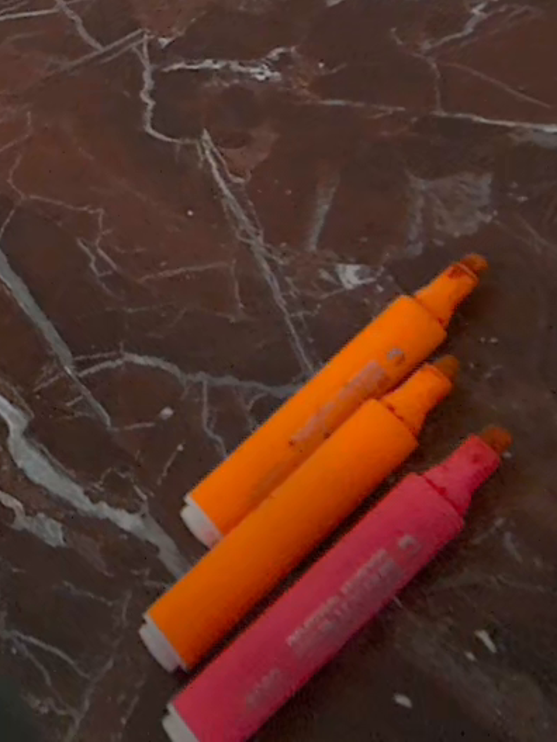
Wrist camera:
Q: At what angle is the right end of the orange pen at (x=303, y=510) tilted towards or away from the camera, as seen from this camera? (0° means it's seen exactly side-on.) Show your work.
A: Ends: right (x=453, y=360); left (x=155, y=657)
Axis, left to right (right, down, forward): [0.69, -0.69, 0.22]
Result: 9 degrees away from the camera
